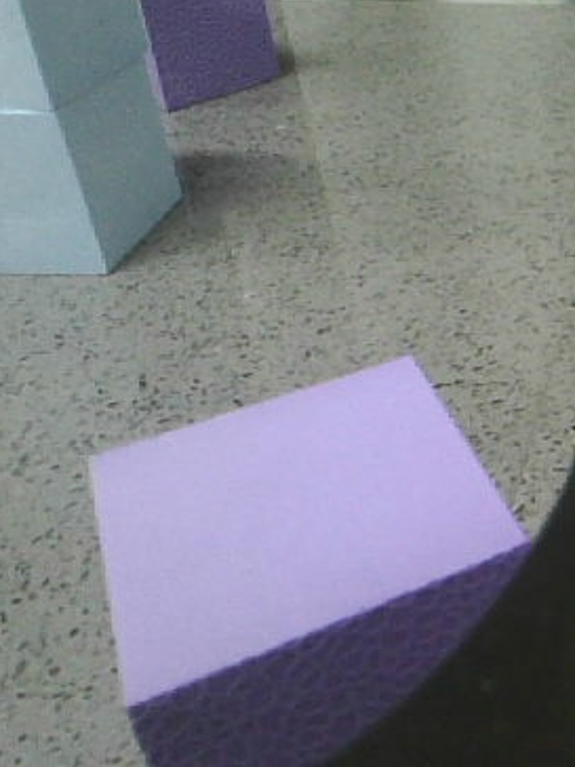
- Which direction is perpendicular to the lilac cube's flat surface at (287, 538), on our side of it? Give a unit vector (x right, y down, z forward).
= (-0.18, -0.80, -0.57)
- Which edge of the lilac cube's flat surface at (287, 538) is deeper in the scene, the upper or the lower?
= Upper.
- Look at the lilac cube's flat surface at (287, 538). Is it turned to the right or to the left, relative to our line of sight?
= Left.
